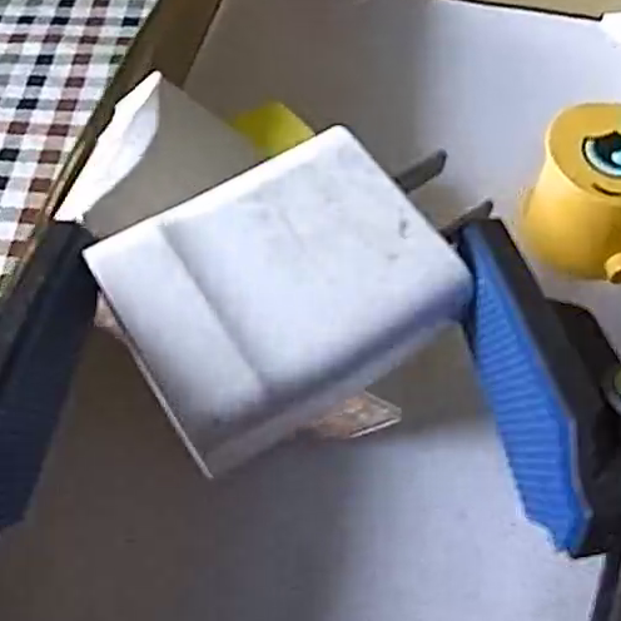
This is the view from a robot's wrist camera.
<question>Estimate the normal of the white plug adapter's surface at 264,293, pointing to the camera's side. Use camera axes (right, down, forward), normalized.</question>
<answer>(0.07, -0.41, -0.91)</answer>
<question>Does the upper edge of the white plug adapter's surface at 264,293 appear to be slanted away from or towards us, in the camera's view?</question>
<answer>away</answer>
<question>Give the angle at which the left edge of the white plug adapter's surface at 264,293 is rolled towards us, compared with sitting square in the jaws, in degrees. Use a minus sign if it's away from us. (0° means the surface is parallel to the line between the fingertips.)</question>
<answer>1</answer>
